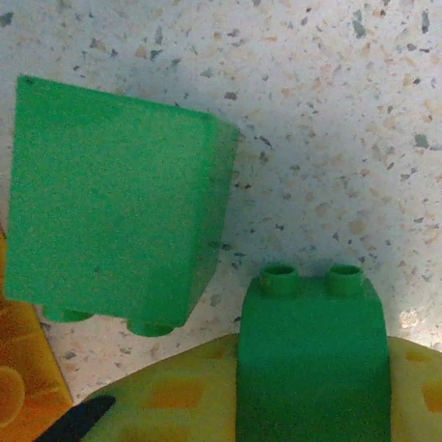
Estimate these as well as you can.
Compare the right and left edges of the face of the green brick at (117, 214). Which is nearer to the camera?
right
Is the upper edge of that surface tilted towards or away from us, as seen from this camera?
towards
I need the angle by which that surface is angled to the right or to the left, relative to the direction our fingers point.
right by 6°
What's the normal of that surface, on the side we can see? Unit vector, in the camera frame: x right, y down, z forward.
[-0.15, 0.19, -0.97]
